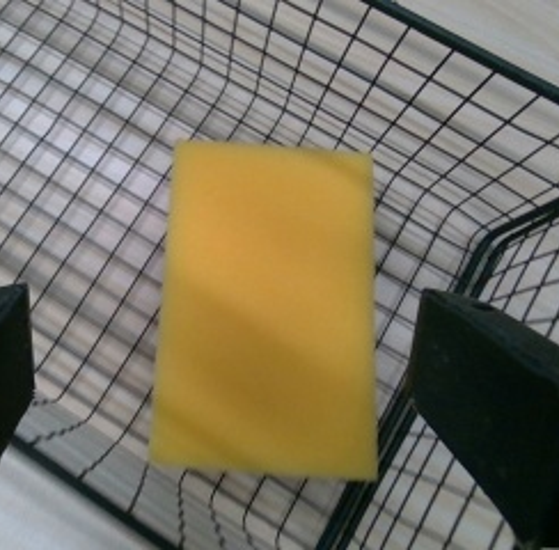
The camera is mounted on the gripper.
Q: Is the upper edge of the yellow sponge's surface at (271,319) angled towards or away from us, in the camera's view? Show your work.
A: Normal (right, down, forward): (0.20, -0.24, -0.95)
Result: away
